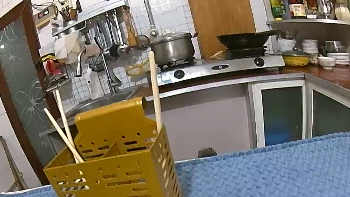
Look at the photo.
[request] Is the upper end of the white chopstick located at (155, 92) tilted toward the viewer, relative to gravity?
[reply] no
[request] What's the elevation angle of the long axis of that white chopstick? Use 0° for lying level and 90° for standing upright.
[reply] 76 deg
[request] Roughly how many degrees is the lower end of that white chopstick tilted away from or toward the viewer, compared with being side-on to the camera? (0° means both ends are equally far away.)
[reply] 0 deg
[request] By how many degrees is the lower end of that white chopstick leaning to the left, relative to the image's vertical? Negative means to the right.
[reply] -6
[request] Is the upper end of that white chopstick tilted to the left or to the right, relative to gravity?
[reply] to the right
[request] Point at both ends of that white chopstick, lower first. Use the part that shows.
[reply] (160, 133) and (151, 50)
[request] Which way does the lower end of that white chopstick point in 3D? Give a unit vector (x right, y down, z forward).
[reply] x=0.10, y=0.99, z=0.04
